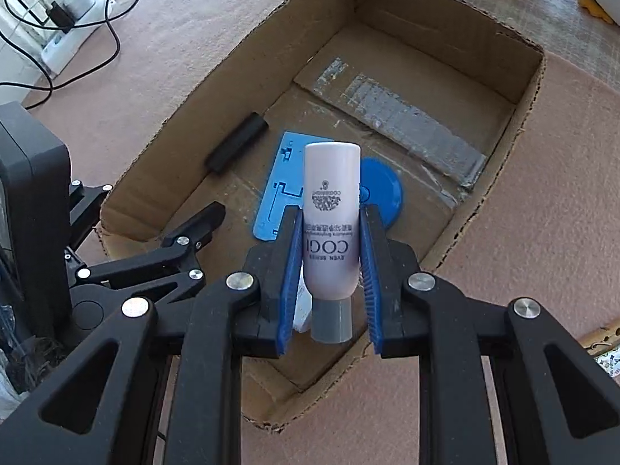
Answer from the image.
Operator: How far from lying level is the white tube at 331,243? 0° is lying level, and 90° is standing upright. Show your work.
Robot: Ends: upper 331,142; lower 331,343
Axis, lower to upper (right, down, forward): x=-0.01, y=-0.97, z=-0.26
Up: x=-0.22, y=-0.16, z=-0.96
Result: 24°.
